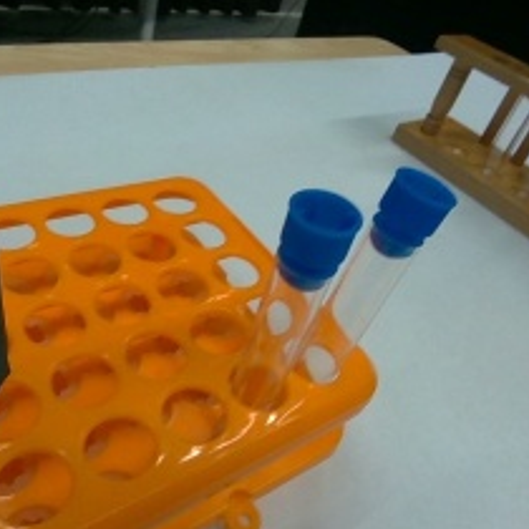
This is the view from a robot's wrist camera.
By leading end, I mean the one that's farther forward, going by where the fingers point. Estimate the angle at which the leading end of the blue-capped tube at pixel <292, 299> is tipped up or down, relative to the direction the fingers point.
down by 65 degrees
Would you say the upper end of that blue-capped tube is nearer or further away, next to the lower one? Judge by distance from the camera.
nearer
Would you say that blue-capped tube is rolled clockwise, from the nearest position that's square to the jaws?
yes
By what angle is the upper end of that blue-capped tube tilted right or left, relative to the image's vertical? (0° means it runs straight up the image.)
right by 21 degrees
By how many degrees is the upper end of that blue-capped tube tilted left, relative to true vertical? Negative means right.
1
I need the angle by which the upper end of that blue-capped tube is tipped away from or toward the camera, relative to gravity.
toward the camera by 4 degrees
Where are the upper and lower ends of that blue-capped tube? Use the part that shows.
<333, 193> and <250, 407>
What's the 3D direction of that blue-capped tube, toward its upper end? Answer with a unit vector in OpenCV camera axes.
(0.22, -0.69, -0.69)
